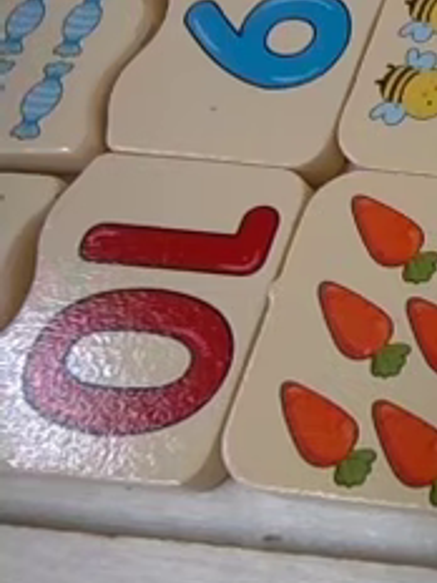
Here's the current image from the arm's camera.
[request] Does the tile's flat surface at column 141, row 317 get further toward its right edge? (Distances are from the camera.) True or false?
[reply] False
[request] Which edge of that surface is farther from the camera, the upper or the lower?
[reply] Upper
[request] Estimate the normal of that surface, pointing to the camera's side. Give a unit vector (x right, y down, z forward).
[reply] [-0.47, -0.38, -0.80]
